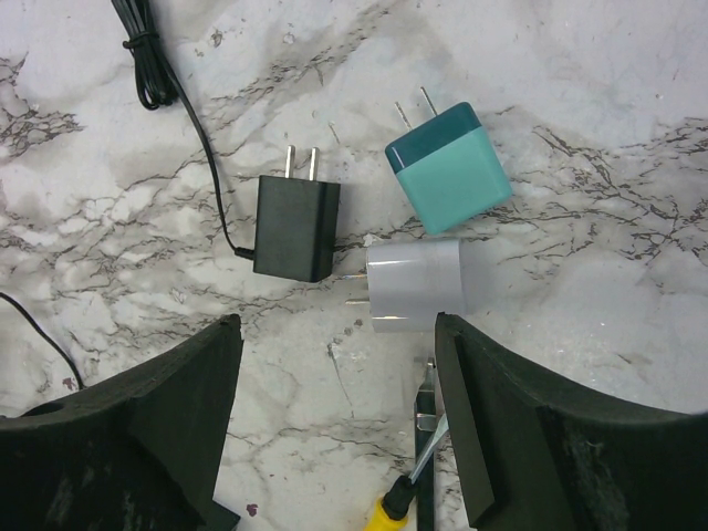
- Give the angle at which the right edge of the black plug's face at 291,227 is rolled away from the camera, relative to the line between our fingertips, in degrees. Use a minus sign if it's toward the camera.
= -14
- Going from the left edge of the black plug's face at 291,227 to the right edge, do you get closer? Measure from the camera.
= Yes.
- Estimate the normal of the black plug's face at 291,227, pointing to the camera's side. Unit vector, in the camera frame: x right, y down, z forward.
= (-0.26, 0.15, -0.95)
